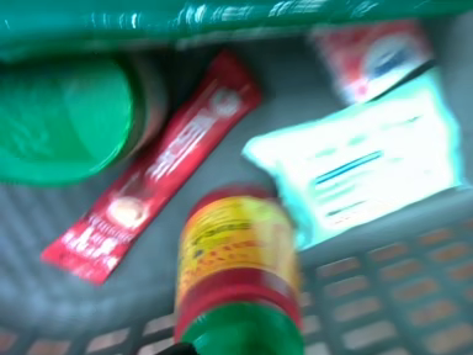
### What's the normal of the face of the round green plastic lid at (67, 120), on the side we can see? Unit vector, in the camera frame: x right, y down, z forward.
[-0.06, 0.20, -0.98]

